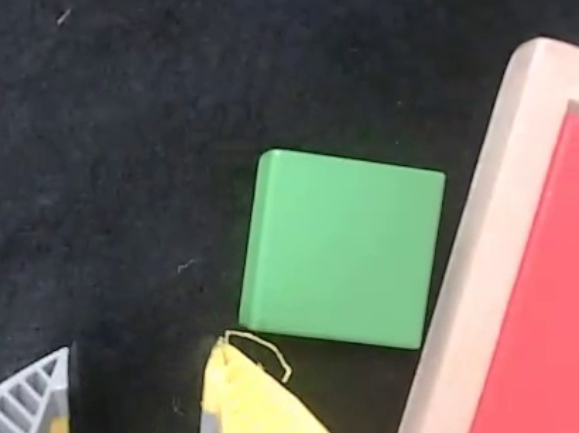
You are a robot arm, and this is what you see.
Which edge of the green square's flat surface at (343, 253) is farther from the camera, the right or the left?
right
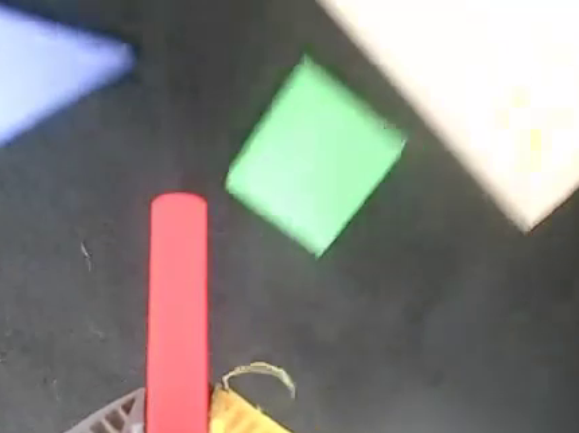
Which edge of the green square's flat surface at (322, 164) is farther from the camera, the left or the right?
right
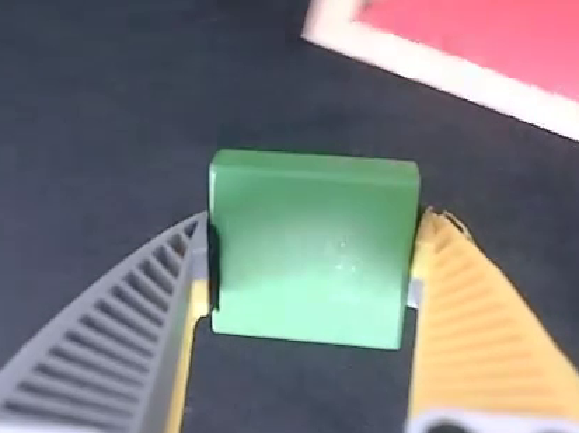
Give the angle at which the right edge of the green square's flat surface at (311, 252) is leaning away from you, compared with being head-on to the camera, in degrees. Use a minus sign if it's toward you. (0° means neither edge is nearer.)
-6
